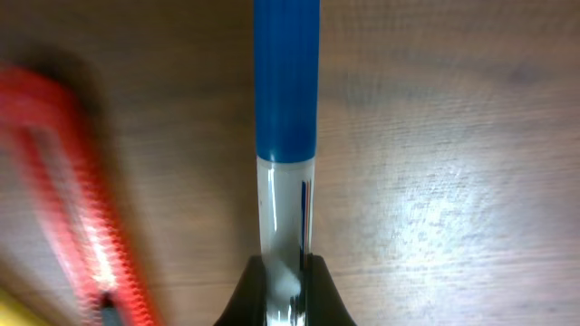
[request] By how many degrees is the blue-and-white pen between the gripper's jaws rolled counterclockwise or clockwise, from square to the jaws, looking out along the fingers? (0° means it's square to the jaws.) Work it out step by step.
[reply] Ends: upper (288,0); lower (284,325)
Axis, lower to upper (right, down, forward): [0.01, -0.96, -0.27]
Fingers: [0.00, -0.42, 0.91]
Result: 0 degrees
